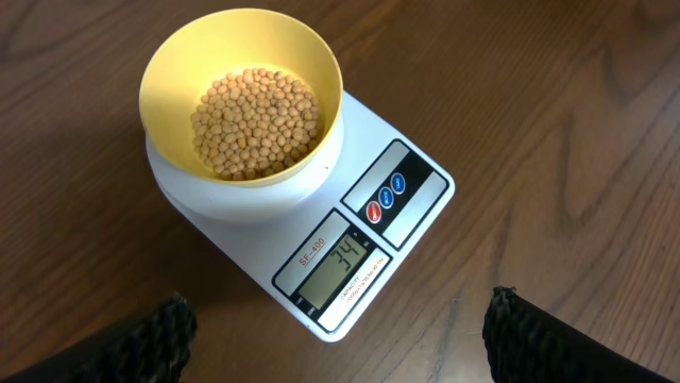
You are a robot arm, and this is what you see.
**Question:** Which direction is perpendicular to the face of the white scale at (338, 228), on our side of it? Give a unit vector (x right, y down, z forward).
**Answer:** x=0.11, y=-0.24, z=-0.97

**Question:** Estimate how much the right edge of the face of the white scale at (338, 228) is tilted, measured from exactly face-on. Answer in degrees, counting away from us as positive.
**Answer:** 6

